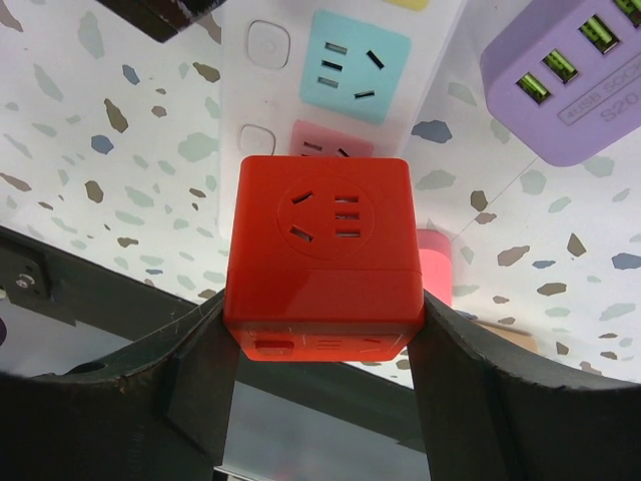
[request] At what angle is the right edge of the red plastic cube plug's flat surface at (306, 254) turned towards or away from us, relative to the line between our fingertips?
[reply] away from us by 2 degrees
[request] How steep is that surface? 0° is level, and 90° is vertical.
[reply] 71 degrees
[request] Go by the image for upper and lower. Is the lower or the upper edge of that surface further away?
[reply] the upper edge
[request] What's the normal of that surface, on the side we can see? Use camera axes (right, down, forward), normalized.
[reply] (0.02, -0.43, -0.90)
